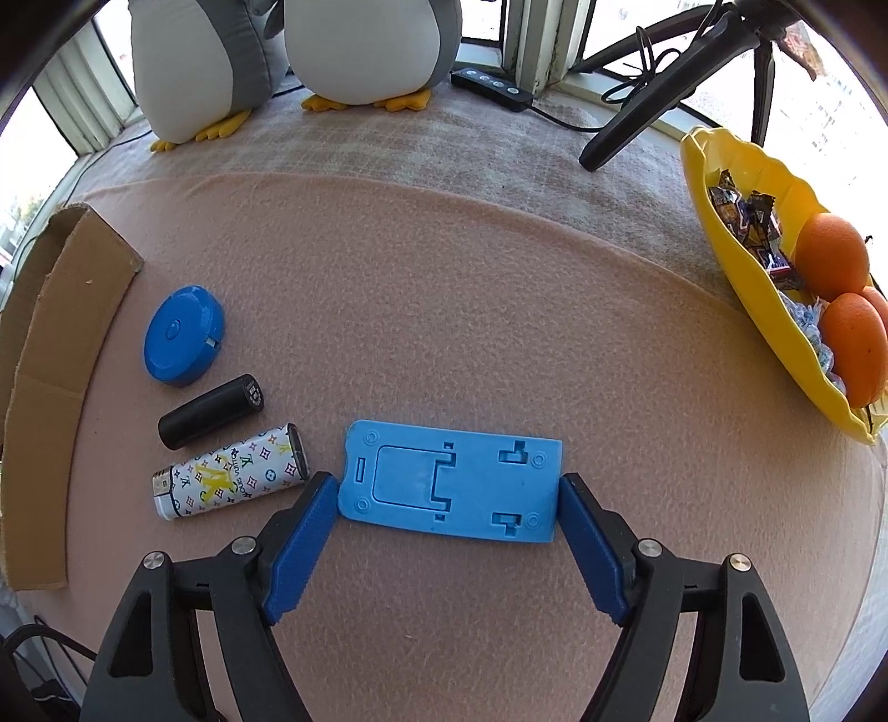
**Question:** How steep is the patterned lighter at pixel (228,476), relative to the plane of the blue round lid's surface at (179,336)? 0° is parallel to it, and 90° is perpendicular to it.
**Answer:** 1 degree

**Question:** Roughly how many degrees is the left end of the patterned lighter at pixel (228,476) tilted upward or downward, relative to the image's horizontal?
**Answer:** down by 19 degrees

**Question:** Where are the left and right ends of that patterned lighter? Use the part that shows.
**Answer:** (153,501) and (304,450)

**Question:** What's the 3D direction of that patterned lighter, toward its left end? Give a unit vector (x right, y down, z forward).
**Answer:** (-0.94, 0.33, -0.10)

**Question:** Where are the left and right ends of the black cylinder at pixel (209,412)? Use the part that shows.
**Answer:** (160,439) and (259,386)

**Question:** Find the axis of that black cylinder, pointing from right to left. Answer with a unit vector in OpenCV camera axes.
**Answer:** (-0.92, 0.38, -0.11)

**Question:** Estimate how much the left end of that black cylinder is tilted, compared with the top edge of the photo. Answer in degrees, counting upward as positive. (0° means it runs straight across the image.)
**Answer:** -28

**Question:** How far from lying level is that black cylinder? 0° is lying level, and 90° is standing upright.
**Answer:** 1 degree

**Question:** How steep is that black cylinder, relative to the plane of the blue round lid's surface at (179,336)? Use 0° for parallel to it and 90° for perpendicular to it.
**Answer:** 2 degrees

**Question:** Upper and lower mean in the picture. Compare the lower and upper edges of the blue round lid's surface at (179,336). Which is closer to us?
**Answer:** lower

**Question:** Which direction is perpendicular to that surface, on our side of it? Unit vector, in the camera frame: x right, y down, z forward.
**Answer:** (0.01, -0.32, -0.95)

